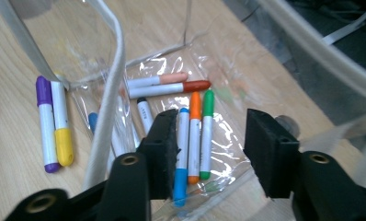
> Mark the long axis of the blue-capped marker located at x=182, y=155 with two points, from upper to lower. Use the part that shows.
x=184, y=108 and x=179, y=206
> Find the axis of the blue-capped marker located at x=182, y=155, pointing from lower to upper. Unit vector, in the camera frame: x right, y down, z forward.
x=0.05, y=-0.91, z=0.42
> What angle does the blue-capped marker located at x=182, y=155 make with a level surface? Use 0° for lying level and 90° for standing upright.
1°.
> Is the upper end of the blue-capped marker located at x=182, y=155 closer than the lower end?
No.
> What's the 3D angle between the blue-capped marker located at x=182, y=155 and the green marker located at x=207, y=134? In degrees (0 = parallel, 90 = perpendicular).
3°.
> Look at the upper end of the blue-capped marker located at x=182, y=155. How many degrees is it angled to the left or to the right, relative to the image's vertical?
To the right by 3°.
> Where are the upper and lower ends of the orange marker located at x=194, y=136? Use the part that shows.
x=195, y=92 and x=193, y=183
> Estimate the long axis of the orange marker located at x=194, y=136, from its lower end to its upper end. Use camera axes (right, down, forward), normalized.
x=0.05, y=-0.92, z=0.38
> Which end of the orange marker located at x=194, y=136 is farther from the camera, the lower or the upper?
The upper end.
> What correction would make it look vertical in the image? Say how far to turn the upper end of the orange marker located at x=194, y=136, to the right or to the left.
Turn it to the left by 1°.
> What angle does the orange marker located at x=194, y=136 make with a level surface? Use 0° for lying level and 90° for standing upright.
1°.
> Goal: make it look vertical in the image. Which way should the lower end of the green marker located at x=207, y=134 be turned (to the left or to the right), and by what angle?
Turn it to the right by 3°.
